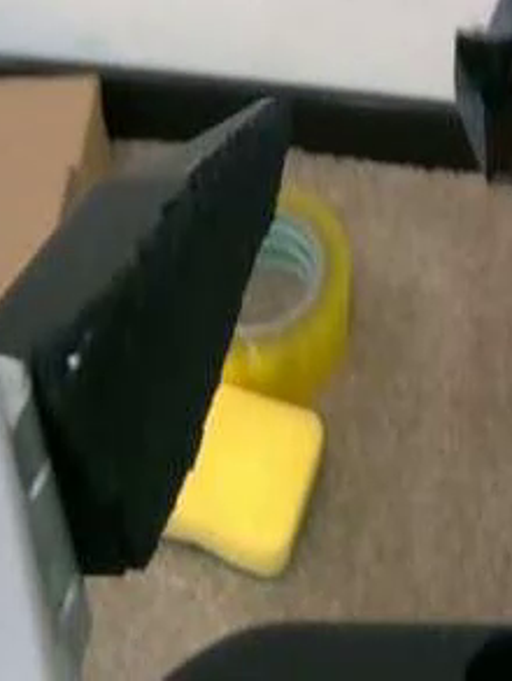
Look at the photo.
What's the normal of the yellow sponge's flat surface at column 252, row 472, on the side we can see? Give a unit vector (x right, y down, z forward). [-0.04, -0.56, -0.83]
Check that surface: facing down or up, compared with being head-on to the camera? Up.
